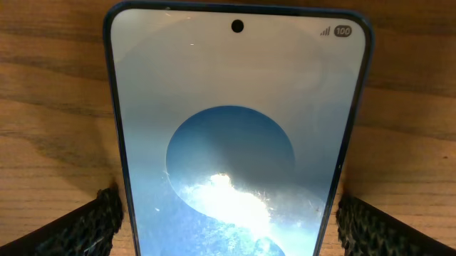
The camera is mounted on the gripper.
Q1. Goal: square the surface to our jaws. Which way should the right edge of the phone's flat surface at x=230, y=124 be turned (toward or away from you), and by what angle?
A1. turn it toward me by 1 degree

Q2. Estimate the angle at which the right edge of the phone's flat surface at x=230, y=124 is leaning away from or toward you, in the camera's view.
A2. away by 1 degree

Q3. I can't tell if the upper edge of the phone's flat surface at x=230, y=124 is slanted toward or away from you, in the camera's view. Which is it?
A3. toward

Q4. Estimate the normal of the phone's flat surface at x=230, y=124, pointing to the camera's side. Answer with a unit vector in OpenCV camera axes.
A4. x=0.00, y=0.35, z=-0.94

